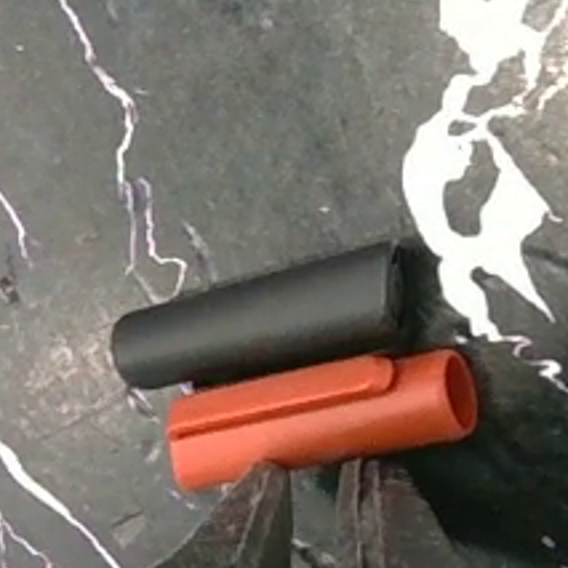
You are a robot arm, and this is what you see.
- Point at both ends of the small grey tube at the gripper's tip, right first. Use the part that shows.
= x=414, y=291 and x=113, y=360
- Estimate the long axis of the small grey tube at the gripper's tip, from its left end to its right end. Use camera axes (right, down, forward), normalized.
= (0.85, -0.21, -0.48)
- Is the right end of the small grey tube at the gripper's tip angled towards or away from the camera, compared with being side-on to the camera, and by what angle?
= 30 deg towards the camera
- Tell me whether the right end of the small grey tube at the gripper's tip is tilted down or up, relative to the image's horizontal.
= up
